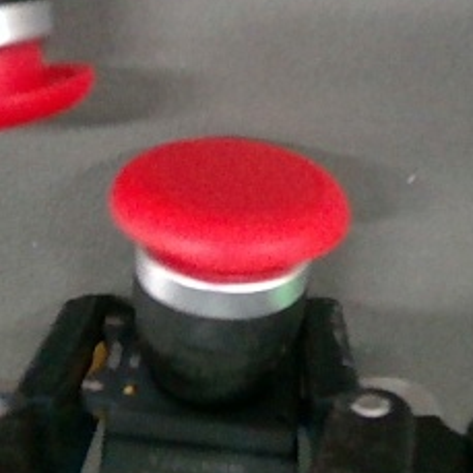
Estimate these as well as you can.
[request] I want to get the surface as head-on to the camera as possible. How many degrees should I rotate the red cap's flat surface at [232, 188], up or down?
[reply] Turn it 60° down.
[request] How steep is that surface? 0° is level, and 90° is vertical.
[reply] 82°.
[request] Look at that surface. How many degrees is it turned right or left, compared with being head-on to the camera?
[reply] 6° right.
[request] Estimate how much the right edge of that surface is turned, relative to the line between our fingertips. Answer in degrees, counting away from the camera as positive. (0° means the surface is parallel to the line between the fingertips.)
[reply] 5
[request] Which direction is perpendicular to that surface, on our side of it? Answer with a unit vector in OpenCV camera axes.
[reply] x=0.05, y=-0.84, z=-0.55
